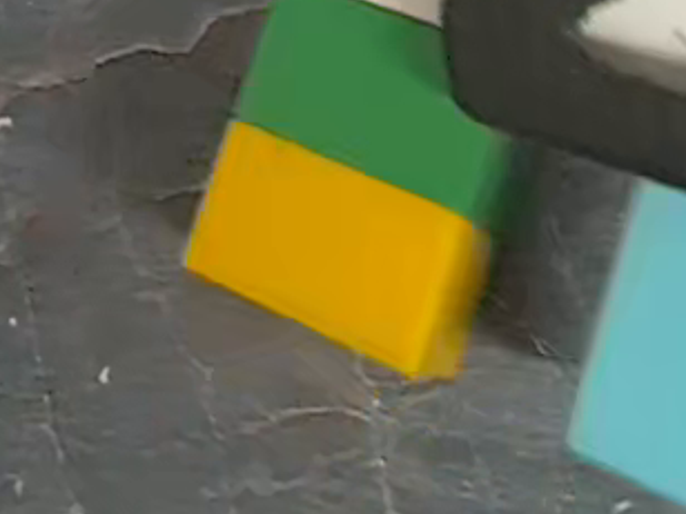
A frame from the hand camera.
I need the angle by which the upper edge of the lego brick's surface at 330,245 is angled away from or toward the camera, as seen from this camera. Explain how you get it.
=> Normal (right, down, forward): x=0.02, y=-0.05, z=-1.00
Result: Away from the camera by 3 degrees
